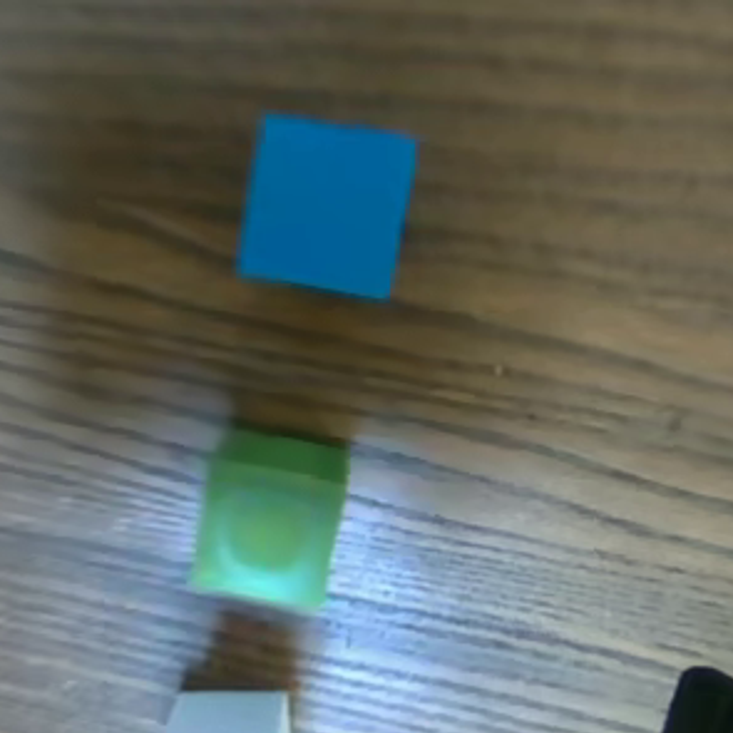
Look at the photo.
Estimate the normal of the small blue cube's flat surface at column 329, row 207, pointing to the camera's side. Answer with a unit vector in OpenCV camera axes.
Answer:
(0.00, 0.12, -0.99)
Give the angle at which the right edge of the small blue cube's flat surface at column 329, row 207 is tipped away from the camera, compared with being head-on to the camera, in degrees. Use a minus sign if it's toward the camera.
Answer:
-3
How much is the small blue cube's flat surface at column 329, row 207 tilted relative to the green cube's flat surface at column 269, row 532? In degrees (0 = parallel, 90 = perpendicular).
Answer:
2 degrees.
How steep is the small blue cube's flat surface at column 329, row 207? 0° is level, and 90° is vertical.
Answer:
1 degree.
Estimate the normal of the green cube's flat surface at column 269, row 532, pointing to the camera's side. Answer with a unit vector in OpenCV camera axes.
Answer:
(0.03, 0.15, -0.99)
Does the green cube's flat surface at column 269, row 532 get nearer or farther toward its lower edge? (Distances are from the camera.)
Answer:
Farther.
